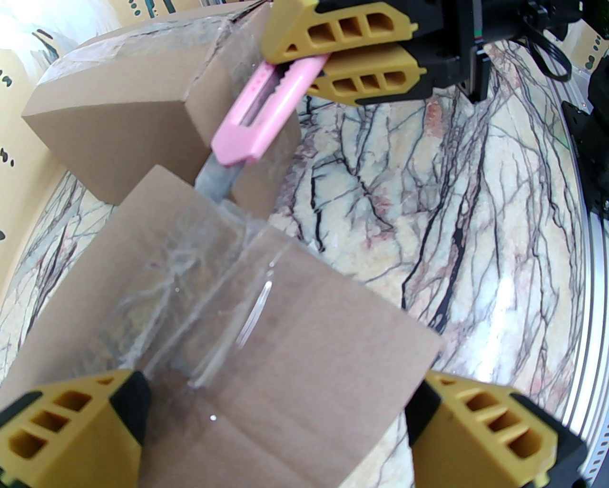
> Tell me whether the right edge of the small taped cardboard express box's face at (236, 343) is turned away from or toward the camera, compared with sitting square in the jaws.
Toward
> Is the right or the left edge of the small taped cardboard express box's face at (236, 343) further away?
Left
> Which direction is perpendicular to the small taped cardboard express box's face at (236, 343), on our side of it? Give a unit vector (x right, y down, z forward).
[-0.11, -0.38, -0.92]
